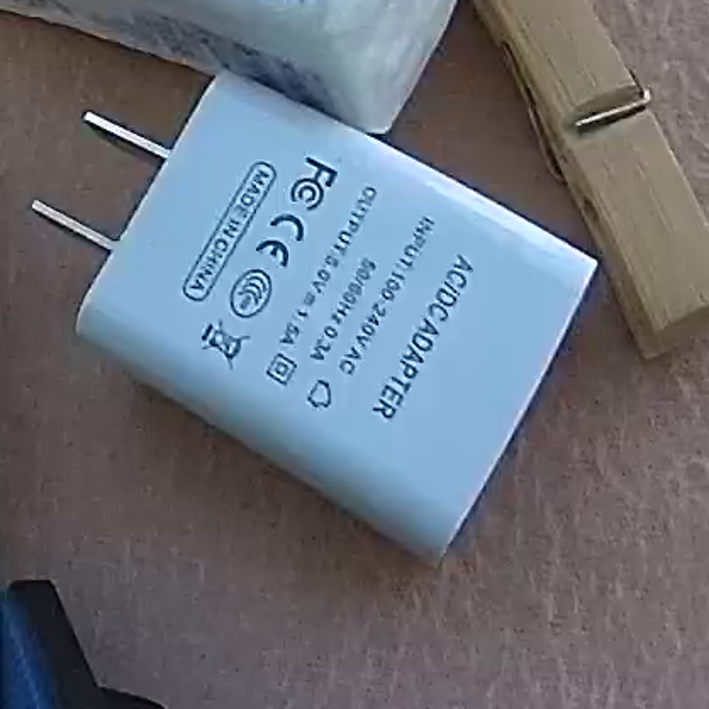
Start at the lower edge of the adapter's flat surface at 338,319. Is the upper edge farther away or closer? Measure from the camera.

farther away

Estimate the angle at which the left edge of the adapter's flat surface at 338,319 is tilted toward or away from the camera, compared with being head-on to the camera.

away from the camera by 5°

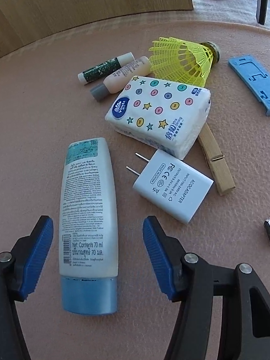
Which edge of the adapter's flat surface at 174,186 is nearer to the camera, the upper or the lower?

the lower edge

